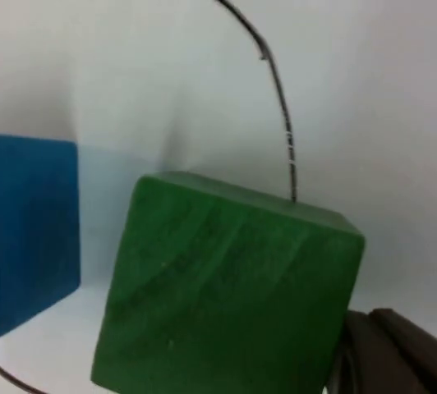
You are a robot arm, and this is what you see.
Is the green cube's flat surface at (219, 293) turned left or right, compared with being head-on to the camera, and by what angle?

left by 5 degrees

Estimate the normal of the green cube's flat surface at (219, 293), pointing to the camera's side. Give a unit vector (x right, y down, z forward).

[-0.09, -0.03, -1.00]

